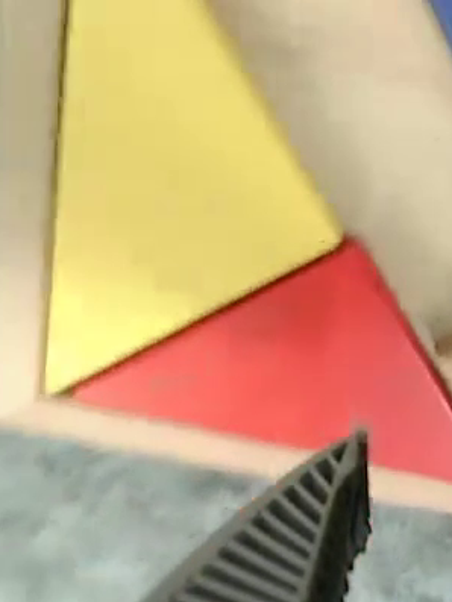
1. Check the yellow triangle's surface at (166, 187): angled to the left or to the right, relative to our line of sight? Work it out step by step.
Normal (right, down, forward): [-0.19, 0.44, -0.88]
Result: left
